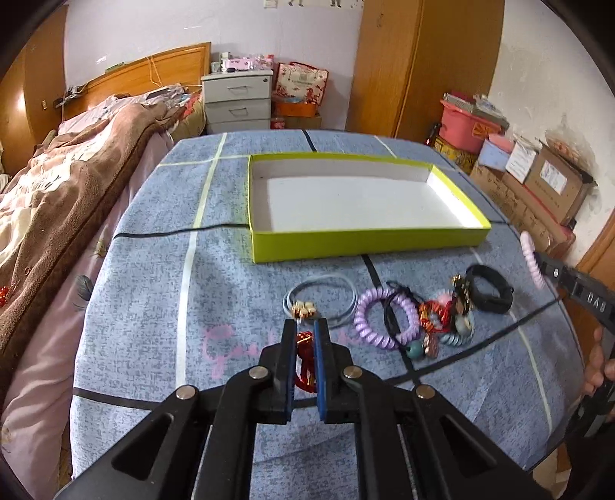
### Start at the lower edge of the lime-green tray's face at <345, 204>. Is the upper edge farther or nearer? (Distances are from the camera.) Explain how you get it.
Normal (right, down, forward): (0.09, -0.68, -0.73)
Result: farther

